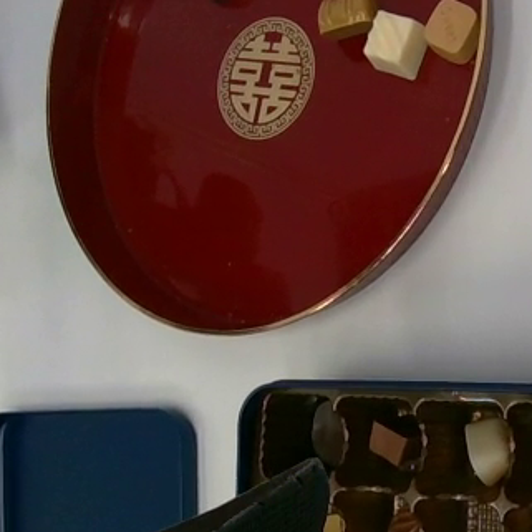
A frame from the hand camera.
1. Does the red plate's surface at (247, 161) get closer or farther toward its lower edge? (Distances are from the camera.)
closer
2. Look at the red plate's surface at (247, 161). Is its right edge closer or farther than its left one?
closer
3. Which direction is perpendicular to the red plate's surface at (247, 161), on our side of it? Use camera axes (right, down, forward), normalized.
x=-0.67, y=-0.17, z=-0.72
